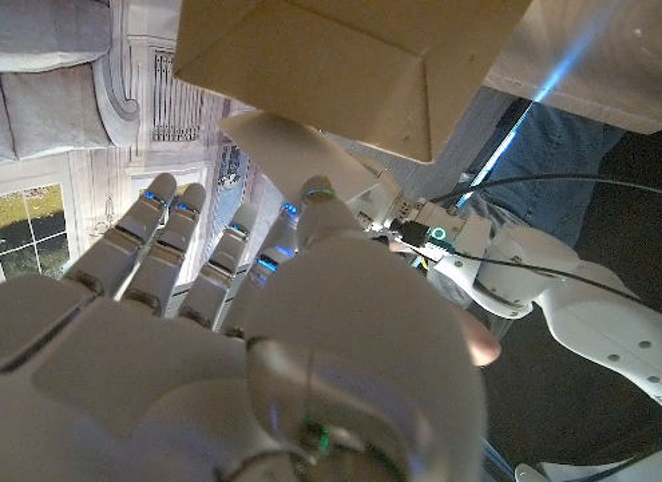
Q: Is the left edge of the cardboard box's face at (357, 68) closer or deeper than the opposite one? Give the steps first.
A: Normal (right, down, forward): x=0.25, y=0.53, z=-0.81
Result: closer
